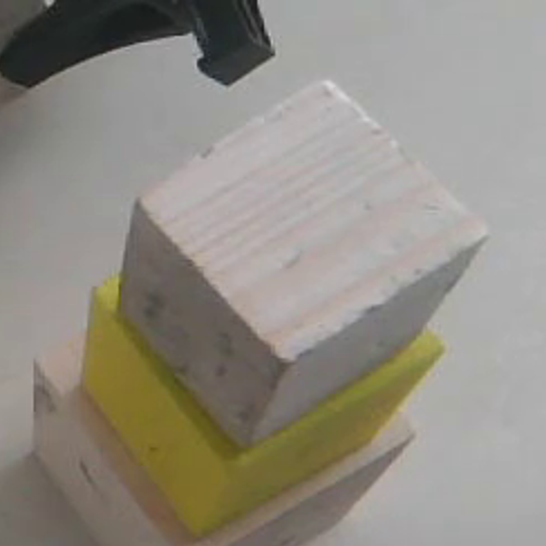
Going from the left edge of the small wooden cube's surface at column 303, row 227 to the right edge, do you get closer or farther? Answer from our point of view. farther
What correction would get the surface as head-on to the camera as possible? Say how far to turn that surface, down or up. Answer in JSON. {"turn": "down", "degrees": 33}
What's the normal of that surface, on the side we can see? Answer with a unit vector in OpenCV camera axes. (0.17, -0.51, -0.85)
